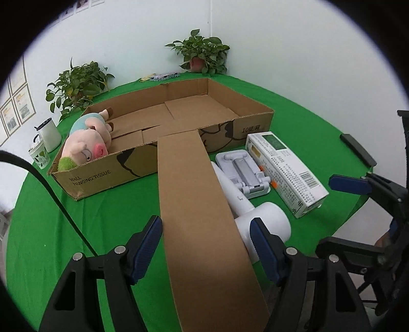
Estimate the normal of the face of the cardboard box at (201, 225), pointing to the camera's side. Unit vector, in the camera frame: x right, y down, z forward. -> (-0.03, -0.74, -0.67)
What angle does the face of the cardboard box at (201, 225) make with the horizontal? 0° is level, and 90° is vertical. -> 1 degree
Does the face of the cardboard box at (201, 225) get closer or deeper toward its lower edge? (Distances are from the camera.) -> Closer
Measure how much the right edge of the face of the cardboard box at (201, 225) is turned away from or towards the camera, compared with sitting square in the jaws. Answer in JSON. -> {"direction": "towards", "degrees": 2}
